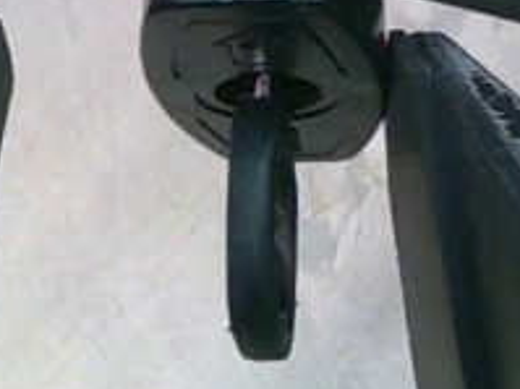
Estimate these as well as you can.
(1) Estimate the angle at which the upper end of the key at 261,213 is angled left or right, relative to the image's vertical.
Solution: Left by 1°
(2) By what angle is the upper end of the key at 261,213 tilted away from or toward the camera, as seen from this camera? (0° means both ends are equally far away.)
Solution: Away by 2°
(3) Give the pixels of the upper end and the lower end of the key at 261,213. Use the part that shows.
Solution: 259,74 and 263,361
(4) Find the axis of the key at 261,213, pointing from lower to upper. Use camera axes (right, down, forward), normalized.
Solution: [-0.01, -1.00, 0.04]
